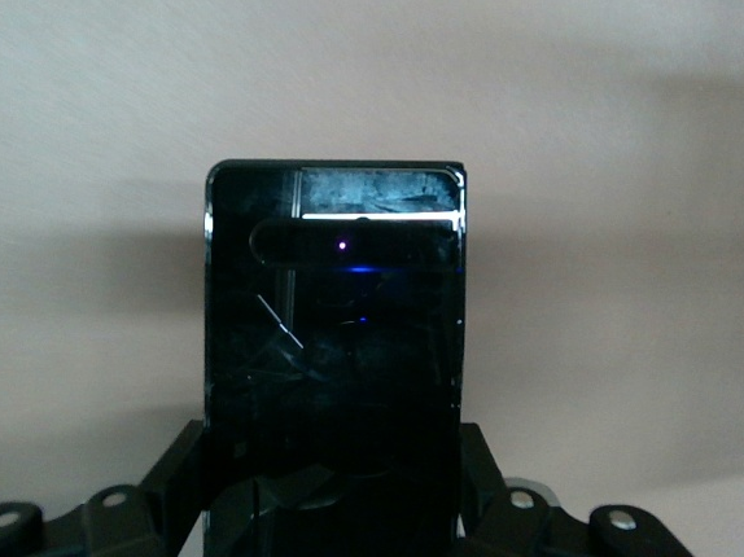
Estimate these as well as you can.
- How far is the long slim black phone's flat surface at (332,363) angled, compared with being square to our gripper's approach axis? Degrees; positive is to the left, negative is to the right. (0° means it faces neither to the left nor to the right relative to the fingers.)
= -1
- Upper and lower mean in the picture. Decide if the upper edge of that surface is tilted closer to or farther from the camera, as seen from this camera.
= Closer
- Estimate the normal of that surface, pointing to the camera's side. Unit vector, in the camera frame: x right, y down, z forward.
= (0.03, 0.12, -0.99)
